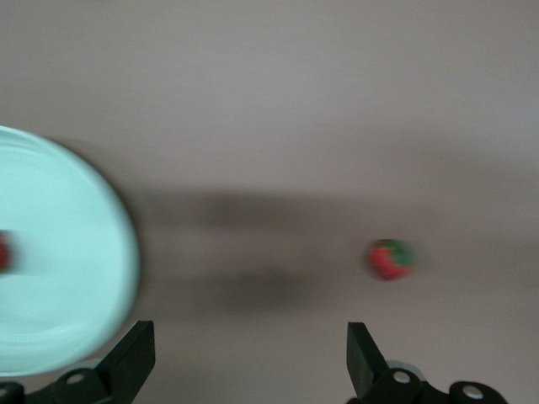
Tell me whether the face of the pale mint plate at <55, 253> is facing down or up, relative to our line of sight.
Down.
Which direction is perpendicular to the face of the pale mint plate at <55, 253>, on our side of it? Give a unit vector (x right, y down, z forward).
[0.01, 0.17, -0.98]
